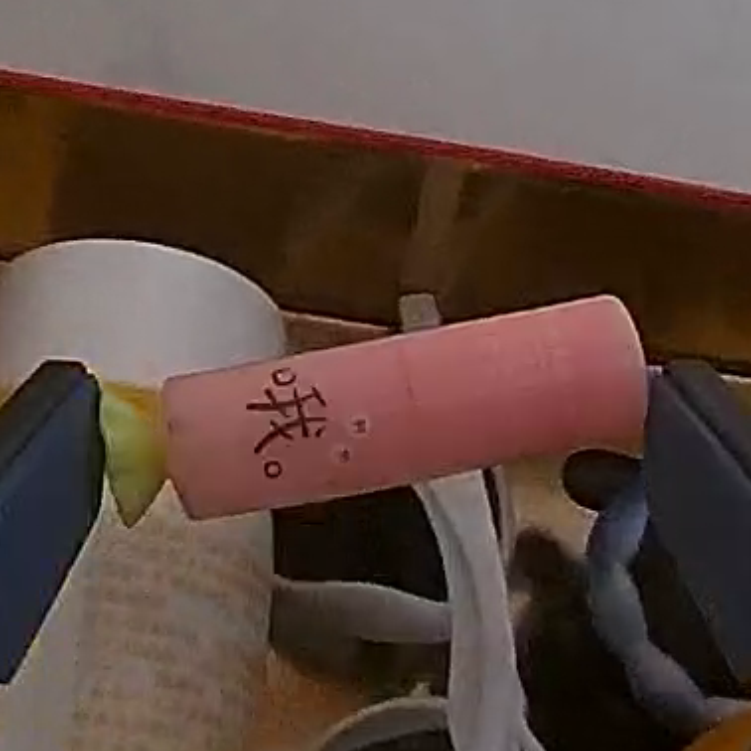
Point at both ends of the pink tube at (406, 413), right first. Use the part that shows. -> (646, 368) and (165, 450)
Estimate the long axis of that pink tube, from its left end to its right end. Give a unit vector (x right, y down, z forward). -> [0.98, -0.16, 0.09]
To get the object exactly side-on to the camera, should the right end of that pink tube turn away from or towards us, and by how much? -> Turn it towards us by 6°.
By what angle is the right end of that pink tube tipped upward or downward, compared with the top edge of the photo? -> Upward by 10°.
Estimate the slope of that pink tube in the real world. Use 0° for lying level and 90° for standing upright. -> 9°.
